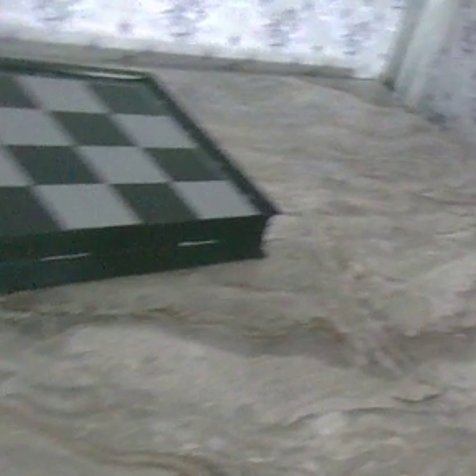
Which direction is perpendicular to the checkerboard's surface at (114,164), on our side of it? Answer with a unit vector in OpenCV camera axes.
(0.21, -0.80, -0.57)
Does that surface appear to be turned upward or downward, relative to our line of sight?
Up.
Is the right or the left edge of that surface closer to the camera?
Left.
